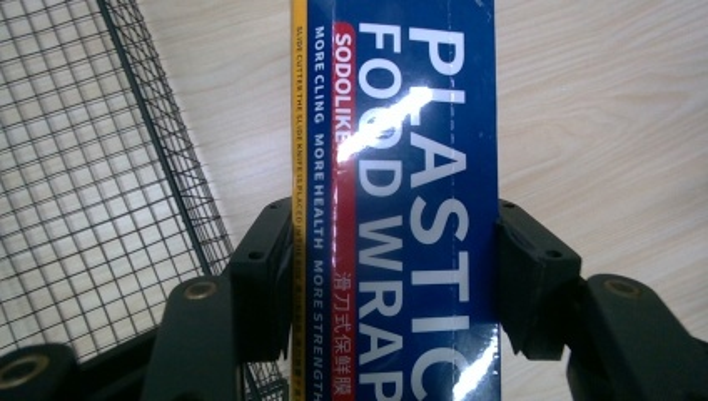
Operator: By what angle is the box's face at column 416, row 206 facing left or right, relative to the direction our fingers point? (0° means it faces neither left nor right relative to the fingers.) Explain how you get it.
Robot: Normal (right, down, forward): (0.12, -0.08, -0.99)
Fingers: (0.00, -0.30, 0.95)
Result: Right by 7 degrees.
